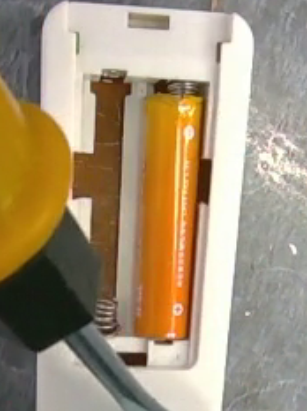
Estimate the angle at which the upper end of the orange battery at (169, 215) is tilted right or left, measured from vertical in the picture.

Right by 3°

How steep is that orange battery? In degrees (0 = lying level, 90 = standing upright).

1°

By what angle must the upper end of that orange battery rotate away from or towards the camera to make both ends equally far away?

Turn it away from the camera by 1°

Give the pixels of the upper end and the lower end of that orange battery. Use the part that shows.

(177, 81) and (161, 340)

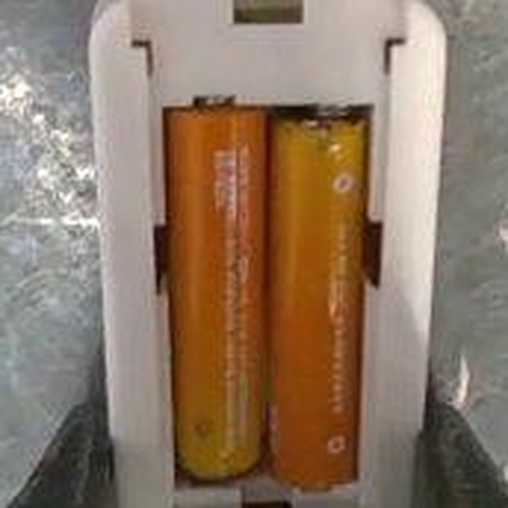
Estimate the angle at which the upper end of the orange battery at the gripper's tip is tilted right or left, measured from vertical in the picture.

Right by 1°

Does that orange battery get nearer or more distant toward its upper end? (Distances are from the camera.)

Nearer

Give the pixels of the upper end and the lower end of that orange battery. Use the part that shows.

(220, 107) and (214, 479)

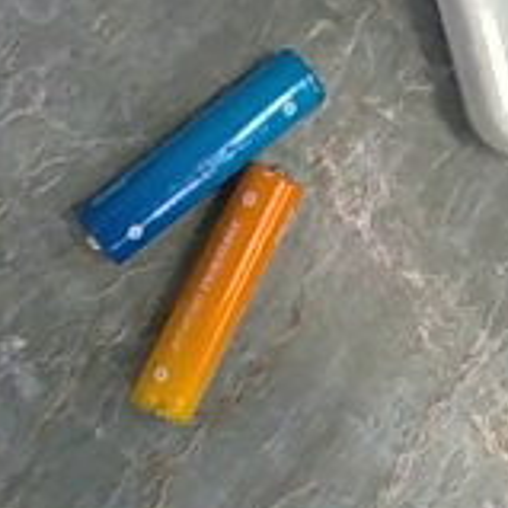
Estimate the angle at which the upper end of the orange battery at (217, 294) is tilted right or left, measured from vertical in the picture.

Right by 26°

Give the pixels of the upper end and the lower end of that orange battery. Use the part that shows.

(277, 171) and (157, 416)

